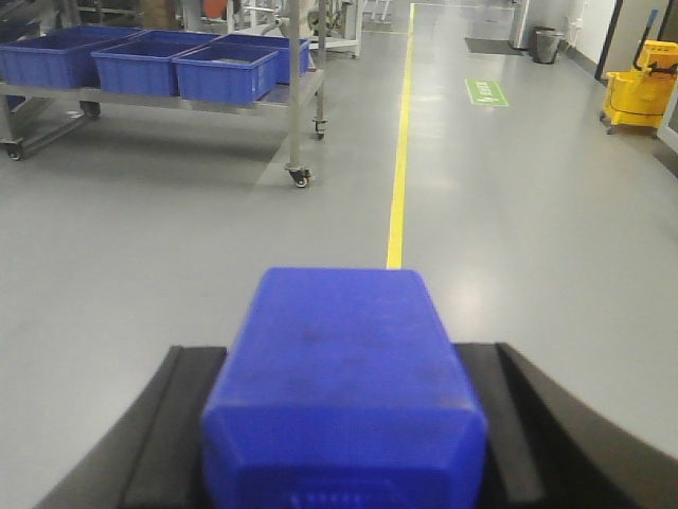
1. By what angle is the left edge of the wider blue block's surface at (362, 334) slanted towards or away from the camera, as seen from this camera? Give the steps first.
Normal (right, down, forward): x=0.02, y=-0.91, z=-0.42
Result: towards by 4°
